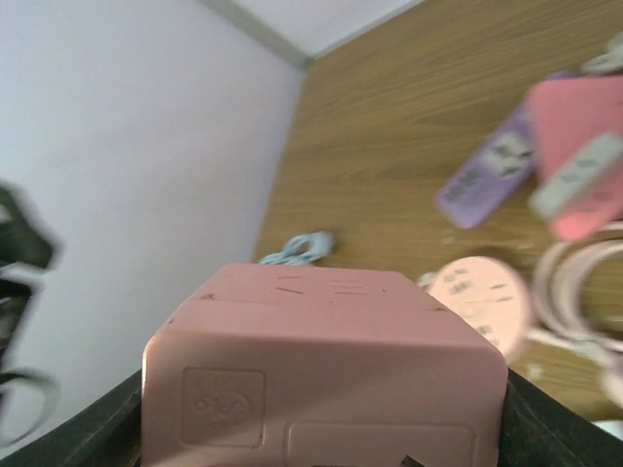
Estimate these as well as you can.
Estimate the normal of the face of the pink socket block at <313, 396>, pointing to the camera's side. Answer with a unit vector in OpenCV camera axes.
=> (0.07, 0.08, -0.99)
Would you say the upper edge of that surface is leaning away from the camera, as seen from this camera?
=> no
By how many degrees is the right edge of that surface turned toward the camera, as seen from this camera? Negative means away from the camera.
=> -5
